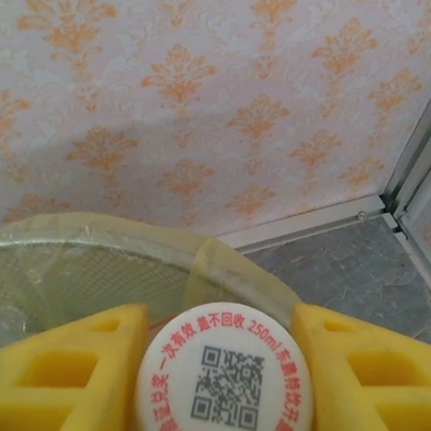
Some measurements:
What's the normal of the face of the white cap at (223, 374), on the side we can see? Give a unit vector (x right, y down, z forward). (0.05, -0.50, -0.87)
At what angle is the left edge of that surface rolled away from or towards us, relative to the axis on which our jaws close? 4° towards
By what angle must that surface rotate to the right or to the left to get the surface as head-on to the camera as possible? Turn it 4° left
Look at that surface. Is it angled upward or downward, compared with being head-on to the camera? Up
